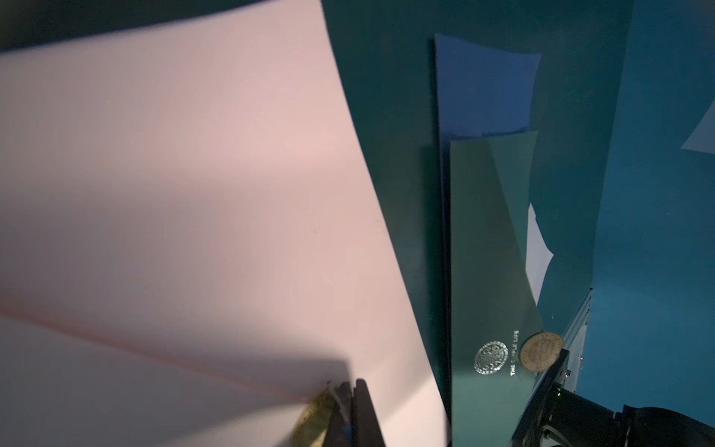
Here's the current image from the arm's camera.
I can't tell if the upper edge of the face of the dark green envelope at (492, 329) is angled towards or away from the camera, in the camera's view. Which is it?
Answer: Towards.
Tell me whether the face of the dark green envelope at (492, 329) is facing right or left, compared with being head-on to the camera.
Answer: Right.
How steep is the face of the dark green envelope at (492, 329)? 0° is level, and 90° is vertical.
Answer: 33°.
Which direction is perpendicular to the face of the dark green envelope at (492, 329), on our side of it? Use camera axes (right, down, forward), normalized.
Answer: x=0.12, y=0.24, z=-0.96
